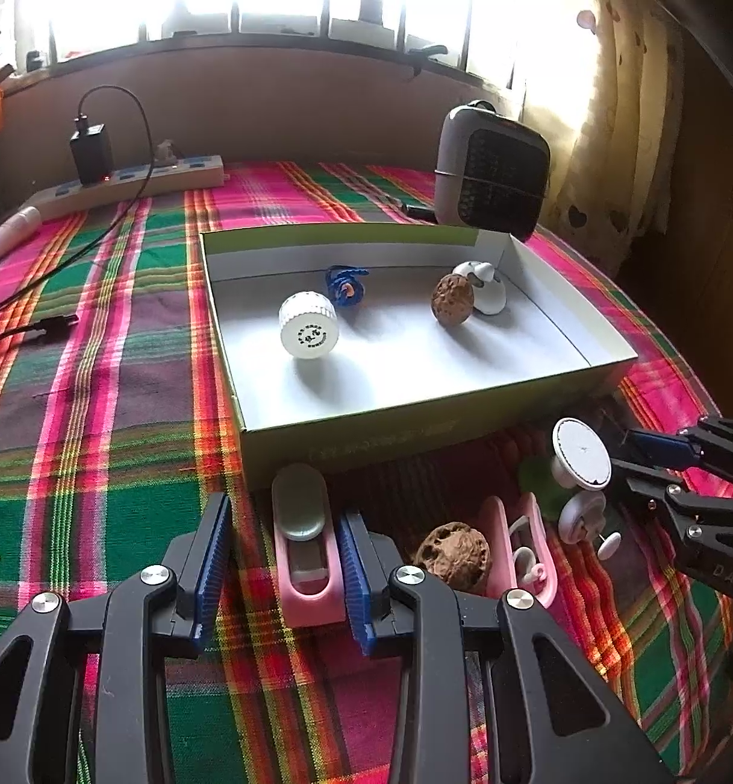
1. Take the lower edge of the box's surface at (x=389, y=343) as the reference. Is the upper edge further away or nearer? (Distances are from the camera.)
further away
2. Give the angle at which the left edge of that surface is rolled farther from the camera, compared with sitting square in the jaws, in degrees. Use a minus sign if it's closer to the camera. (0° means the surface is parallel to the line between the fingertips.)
-1
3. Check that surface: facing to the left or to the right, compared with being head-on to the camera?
right
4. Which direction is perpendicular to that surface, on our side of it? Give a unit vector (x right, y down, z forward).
(0.21, -0.66, -0.72)
